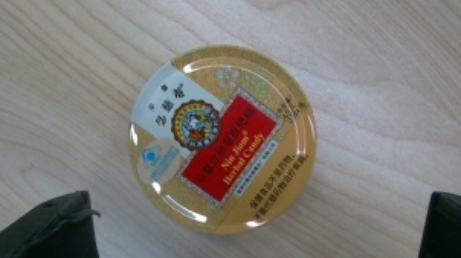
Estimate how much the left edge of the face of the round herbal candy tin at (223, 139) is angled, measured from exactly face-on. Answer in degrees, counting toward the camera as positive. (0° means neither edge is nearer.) -1
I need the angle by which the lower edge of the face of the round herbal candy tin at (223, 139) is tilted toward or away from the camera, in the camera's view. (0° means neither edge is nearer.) away by 2 degrees
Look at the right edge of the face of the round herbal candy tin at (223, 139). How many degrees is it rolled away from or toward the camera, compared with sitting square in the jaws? 0 degrees
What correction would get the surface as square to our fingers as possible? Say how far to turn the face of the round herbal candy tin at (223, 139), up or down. turn it down by 9 degrees
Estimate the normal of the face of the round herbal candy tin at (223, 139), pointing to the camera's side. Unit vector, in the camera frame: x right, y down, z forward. (0.01, 0.00, -1.00)
